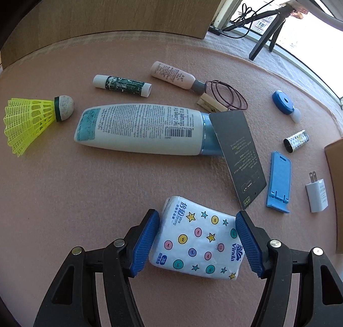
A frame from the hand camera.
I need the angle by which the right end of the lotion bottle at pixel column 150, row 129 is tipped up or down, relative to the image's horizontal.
5° down

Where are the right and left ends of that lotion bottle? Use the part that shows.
column 225, row 139 and column 75, row 125

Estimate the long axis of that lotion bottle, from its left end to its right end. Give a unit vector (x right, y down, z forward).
x=0.99, y=0.10, z=0.09

